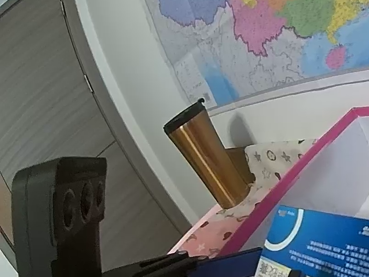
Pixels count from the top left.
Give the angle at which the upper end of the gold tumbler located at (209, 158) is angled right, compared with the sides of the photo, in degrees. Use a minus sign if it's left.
-34
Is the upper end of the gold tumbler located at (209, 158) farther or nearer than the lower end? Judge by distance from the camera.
nearer
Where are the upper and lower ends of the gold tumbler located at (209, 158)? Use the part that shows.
(180, 112) and (240, 202)
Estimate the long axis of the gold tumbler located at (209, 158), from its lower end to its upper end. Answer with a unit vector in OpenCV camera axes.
(-0.57, -0.81, -0.15)
